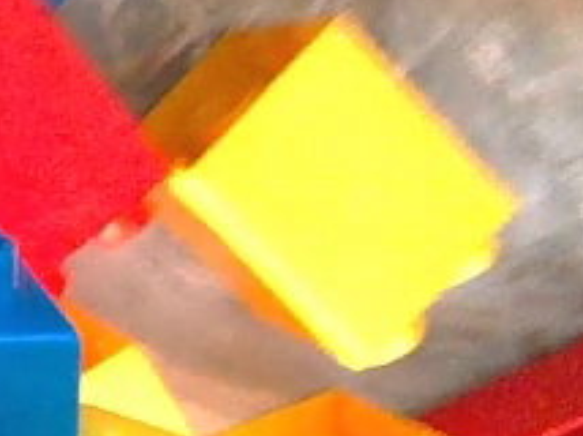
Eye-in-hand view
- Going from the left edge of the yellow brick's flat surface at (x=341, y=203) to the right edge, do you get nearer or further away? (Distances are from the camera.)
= Further away.
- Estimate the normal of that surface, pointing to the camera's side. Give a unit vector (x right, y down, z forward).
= x=0.47, y=0.12, z=-0.87
